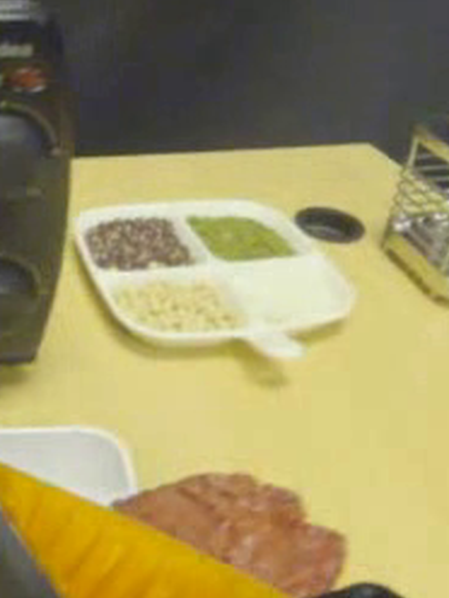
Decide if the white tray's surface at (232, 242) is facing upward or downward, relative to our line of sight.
Up.
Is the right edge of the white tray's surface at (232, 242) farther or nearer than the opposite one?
Farther.
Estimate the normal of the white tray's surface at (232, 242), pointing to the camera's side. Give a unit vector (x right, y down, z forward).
x=0.21, y=-0.81, z=-0.54
